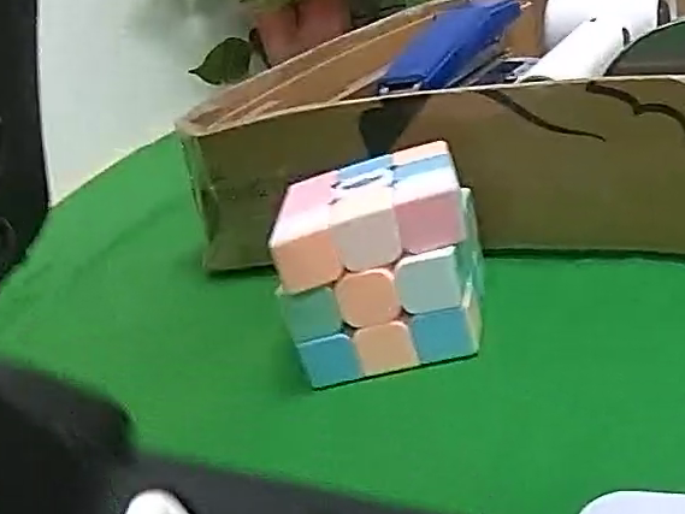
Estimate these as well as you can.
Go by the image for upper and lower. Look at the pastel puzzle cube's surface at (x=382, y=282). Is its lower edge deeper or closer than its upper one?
deeper
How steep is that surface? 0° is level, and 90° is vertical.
87 deg
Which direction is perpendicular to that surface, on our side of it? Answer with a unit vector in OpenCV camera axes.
x=-0.13, y=0.45, z=-0.88
